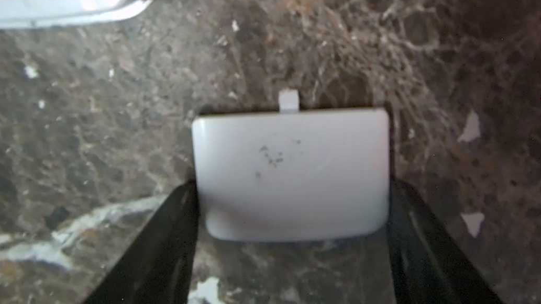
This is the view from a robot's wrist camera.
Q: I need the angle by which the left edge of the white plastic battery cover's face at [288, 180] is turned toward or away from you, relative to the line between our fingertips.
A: 1° away
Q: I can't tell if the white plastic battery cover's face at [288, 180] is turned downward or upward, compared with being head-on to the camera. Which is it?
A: down
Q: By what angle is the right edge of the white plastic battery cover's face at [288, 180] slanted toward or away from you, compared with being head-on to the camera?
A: 0°
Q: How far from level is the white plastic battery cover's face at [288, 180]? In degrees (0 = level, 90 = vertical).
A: 6°
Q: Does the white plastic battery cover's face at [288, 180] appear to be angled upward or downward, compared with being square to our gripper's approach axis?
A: up
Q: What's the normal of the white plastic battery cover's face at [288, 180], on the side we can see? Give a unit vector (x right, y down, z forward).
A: (-0.05, 0.51, -0.86)
